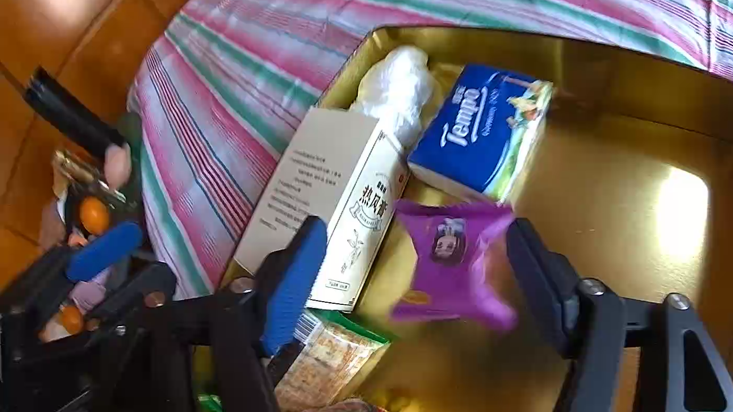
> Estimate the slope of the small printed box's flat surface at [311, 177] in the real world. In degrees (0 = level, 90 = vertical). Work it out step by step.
Normal (right, down, forward): x=-0.46, y=-0.33, z=-0.82
Up: x=-0.40, y=-0.33, z=-0.85
Result: 4 degrees.
